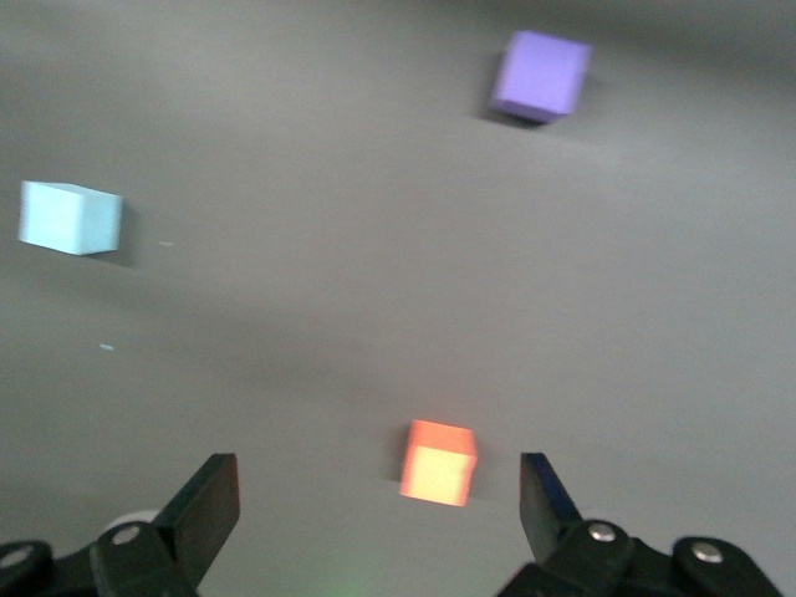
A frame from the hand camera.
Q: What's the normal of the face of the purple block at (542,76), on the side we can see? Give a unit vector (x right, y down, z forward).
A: [-0.09, 0.19, -0.98]
